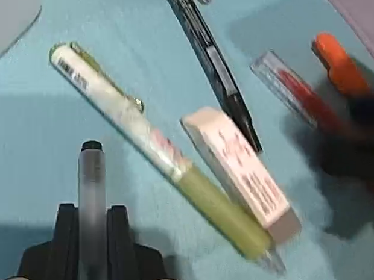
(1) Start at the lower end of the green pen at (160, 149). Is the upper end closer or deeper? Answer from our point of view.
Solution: deeper
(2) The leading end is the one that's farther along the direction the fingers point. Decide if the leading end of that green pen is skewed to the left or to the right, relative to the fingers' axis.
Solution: to the left
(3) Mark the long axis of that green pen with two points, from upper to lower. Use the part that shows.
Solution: (55, 45) and (263, 255)
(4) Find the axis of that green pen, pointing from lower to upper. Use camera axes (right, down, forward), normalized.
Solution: [-0.71, -0.69, 0.12]
